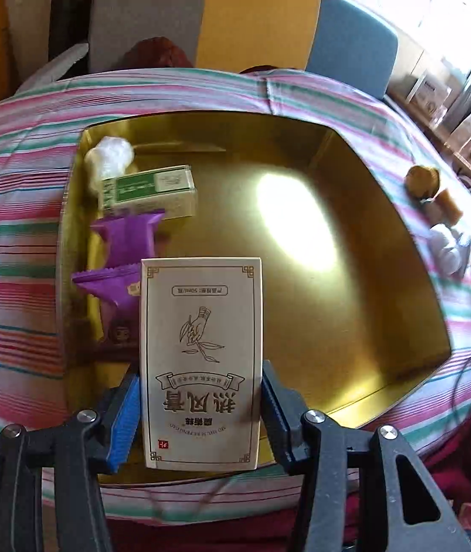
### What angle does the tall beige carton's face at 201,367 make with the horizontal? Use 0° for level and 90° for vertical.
13 degrees.

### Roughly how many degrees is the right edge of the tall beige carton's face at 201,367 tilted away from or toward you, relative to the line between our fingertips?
2 degrees toward me.

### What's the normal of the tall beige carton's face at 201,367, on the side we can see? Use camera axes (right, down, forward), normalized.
x=0.11, y=-0.25, z=-0.96

